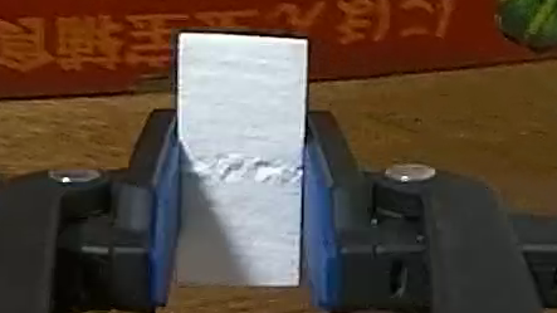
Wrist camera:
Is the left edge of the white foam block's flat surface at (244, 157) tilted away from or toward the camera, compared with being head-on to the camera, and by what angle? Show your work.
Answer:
Normal (right, down, forward): (0.04, 0.19, -0.98)
Result: 0°
